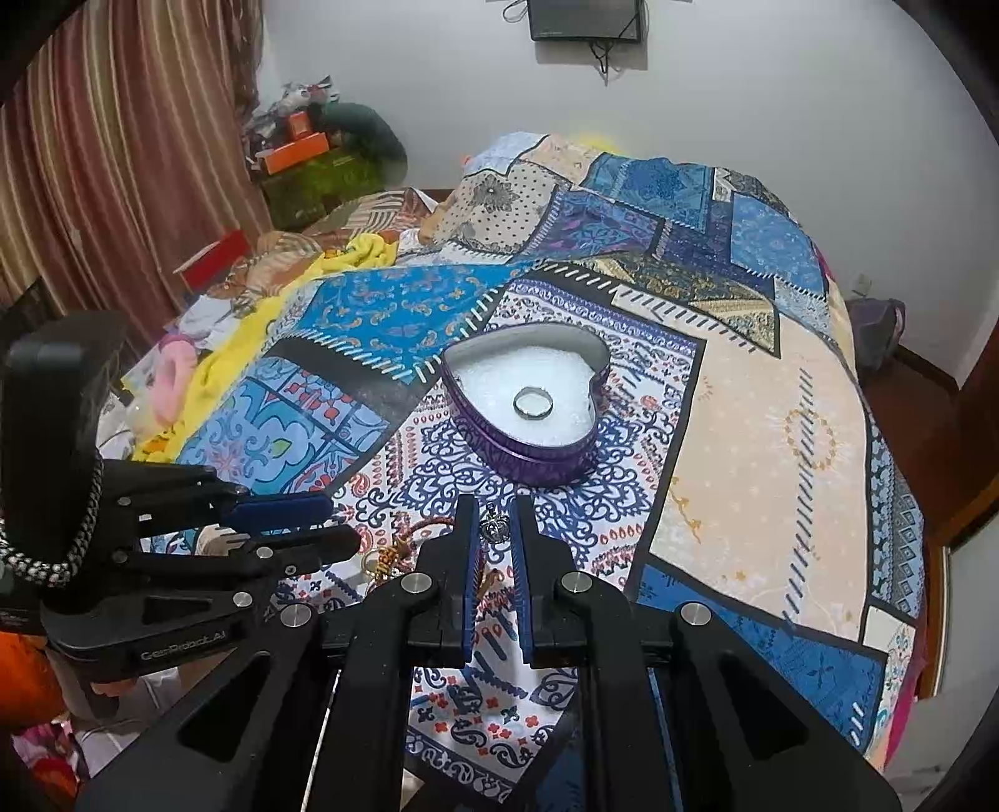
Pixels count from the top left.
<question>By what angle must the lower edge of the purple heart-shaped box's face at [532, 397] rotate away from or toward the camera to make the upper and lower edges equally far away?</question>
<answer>turn it 44° away from the camera</answer>
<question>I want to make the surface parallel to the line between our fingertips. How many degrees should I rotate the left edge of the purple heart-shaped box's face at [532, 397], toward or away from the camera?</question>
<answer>turn it 1° away from the camera</answer>
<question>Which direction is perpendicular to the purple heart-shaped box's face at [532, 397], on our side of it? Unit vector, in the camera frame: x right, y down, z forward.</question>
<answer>(0.05, -0.68, -0.73)</answer>
